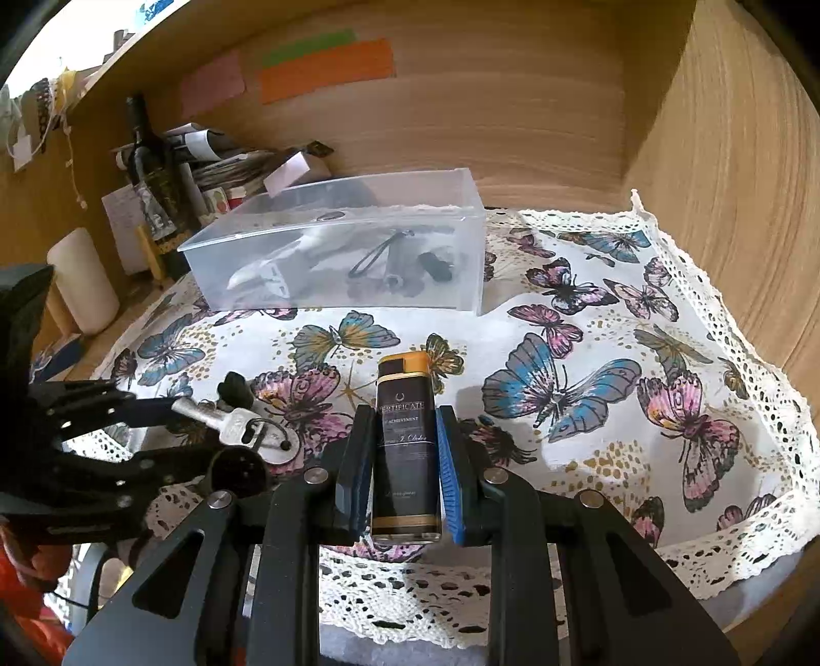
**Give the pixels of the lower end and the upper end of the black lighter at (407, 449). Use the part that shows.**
(407, 545) and (406, 352)

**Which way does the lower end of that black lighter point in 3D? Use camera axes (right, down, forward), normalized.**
[0.01, 0.73, -0.69]

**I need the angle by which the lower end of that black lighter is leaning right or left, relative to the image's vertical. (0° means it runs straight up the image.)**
0°

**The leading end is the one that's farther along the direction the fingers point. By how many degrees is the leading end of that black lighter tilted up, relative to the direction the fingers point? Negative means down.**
33

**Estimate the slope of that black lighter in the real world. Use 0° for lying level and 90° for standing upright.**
5°

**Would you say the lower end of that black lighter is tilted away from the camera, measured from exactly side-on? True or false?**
False

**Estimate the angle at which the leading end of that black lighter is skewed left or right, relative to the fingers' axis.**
0°

